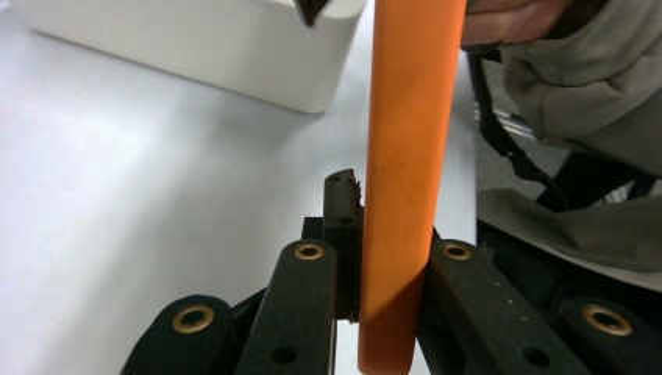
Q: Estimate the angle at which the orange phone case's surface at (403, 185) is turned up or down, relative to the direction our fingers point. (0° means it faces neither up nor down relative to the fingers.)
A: Down by 4°.
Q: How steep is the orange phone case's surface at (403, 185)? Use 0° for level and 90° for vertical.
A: 55°.
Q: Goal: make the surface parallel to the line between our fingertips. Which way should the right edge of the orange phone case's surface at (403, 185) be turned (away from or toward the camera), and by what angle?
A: Turn it away from the camera by 5°.
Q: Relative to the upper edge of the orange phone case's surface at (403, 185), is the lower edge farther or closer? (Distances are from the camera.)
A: Farther.
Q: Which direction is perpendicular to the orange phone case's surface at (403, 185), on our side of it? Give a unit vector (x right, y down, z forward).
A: (-0.09, 0.36, -0.93)
